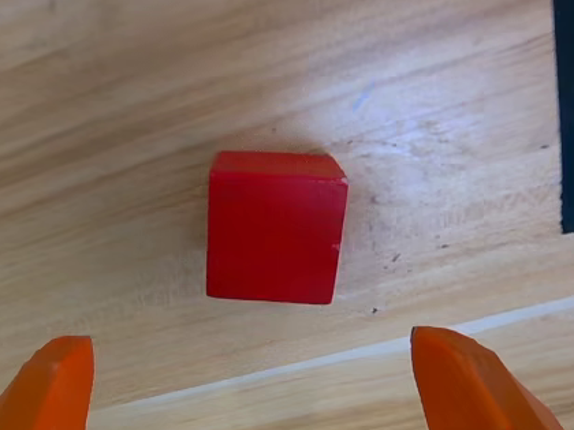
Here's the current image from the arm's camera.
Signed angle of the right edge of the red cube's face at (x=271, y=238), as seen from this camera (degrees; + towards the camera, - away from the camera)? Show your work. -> Normal (right, down, forward): [0.05, 0.29, -0.96]
Result: -1
